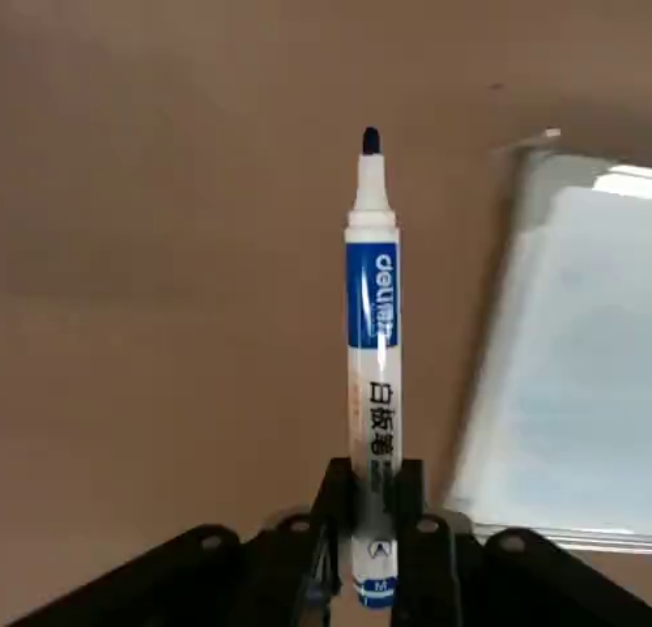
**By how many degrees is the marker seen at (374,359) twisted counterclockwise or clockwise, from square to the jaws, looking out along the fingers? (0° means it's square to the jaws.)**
0°

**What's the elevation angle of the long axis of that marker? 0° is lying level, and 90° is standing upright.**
17°

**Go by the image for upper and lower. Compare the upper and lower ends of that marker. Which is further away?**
lower

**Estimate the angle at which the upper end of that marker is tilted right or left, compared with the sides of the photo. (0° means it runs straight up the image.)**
0°

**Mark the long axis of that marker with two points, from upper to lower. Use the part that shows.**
(372,127) and (376,608)

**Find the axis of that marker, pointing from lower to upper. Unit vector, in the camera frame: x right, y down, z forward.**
(-0.02, -0.99, -0.10)

